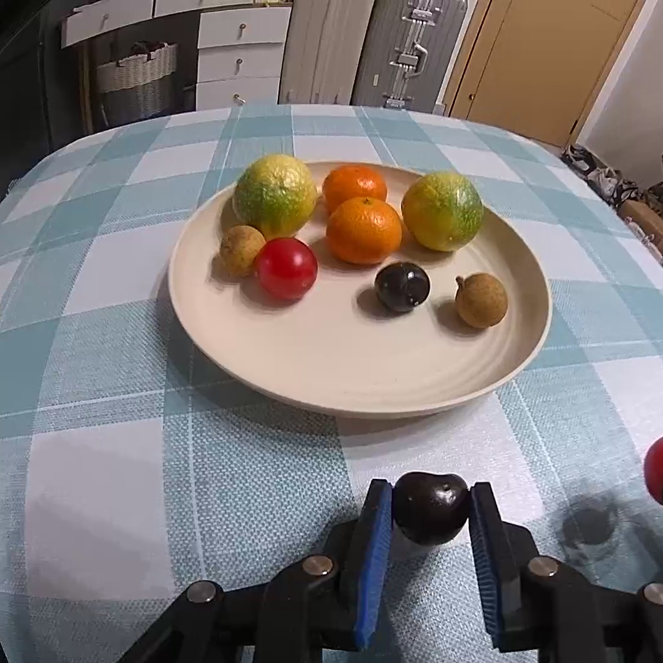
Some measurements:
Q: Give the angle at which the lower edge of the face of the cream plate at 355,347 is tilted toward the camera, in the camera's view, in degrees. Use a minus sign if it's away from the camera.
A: 39
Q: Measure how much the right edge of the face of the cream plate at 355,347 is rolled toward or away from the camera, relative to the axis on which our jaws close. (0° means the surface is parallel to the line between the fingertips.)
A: away by 14°
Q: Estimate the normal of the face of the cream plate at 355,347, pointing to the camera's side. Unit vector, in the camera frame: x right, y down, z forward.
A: (0.05, -0.66, -0.75)
